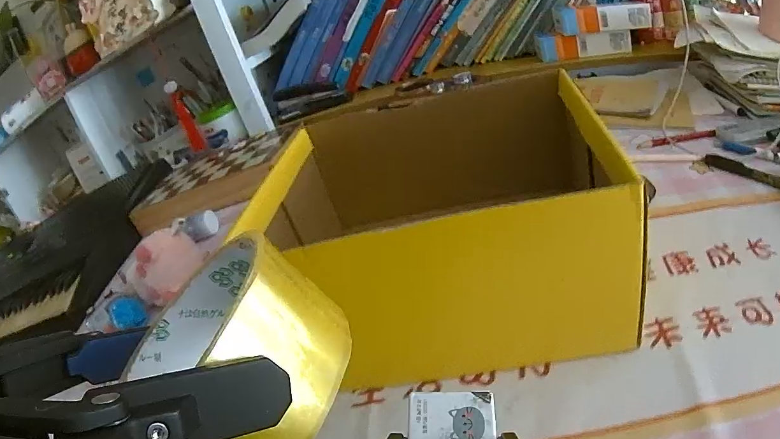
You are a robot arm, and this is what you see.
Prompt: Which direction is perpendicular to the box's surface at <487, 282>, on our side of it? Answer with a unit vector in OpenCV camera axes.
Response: x=-0.10, y=0.55, z=-0.83

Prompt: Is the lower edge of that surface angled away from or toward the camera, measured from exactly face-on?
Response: Away from the camera.

